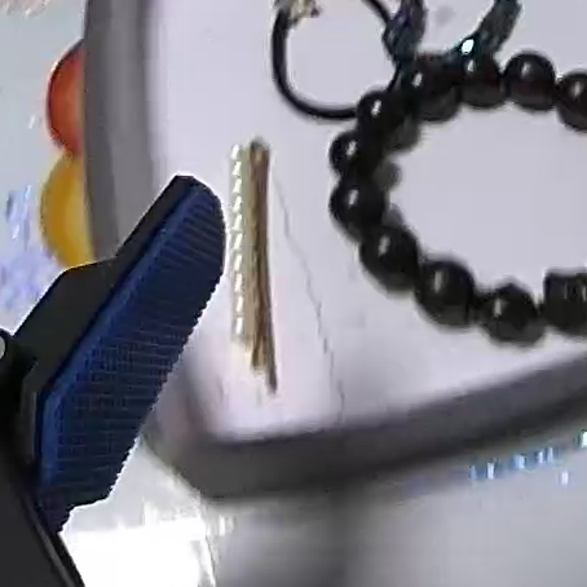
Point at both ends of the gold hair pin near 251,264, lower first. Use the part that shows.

258,389 and 249,138

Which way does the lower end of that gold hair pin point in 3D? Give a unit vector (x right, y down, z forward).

[0.05, 0.89, -0.45]

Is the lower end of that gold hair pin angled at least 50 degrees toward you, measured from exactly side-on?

no

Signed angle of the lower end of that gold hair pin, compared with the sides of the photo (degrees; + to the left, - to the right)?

-2

